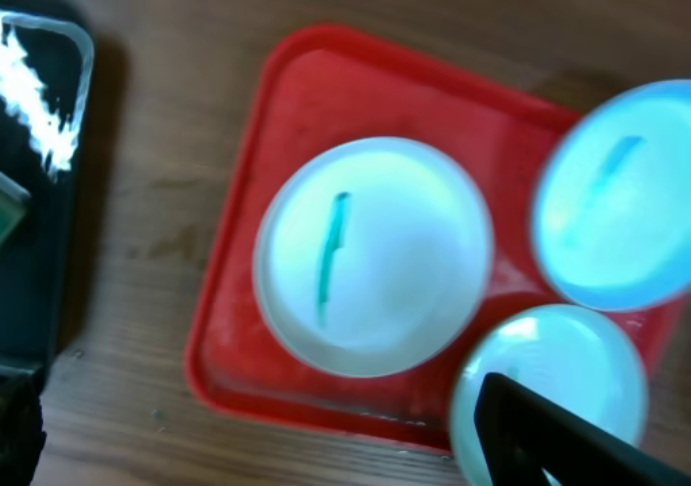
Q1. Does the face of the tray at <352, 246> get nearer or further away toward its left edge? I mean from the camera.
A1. nearer

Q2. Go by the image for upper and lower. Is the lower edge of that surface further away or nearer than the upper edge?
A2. further away

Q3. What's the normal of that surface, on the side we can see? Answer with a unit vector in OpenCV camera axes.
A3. (0.31, 0.18, -0.93)

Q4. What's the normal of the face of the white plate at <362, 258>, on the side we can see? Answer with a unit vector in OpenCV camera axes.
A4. (0.31, 0.20, -0.93)

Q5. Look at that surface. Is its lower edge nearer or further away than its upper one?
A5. further away

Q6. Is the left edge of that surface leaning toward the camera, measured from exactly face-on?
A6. yep

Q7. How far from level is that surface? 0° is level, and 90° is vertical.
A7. 1°

